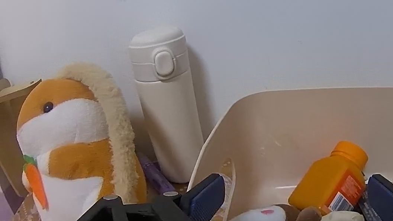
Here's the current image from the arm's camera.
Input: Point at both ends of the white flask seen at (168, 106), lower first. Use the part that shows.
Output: (186, 181) and (156, 29)
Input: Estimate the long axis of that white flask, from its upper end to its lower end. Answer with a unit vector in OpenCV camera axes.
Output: [0.14, 0.88, 0.45]
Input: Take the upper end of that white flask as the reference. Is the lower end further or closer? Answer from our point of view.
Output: Further.
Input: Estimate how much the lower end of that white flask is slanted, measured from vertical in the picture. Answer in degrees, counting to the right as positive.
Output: 11
